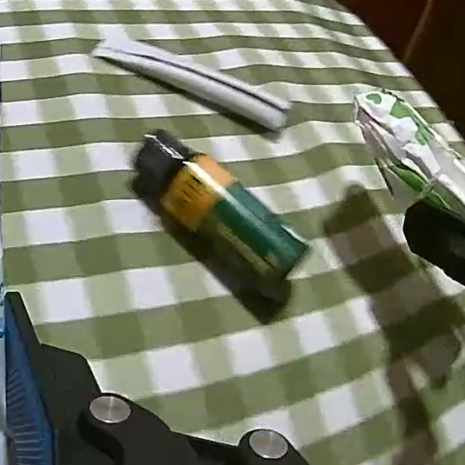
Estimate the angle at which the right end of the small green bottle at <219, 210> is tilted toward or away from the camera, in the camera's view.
toward by 10 deg

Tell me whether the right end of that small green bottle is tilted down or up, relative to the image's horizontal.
down

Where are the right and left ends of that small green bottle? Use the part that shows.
<297, 277> and <137, 146>

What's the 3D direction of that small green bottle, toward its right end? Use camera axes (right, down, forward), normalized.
(0.78, 0.62, -0.12)

